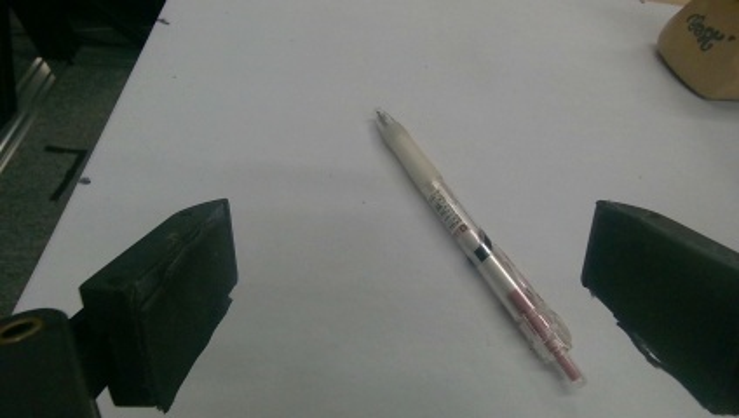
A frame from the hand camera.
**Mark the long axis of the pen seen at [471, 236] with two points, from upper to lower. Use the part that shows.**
[376, 111] and [584, 384]

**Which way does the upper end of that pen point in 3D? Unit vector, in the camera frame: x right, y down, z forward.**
[-0.48, -0.75, 0.45]

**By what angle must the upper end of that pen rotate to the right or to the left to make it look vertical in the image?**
Turn it 37 degrees to the right

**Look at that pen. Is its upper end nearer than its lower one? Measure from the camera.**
No

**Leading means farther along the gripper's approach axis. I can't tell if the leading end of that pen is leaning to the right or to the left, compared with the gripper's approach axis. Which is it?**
To the left

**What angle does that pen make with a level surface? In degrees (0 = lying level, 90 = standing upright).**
0 degrees

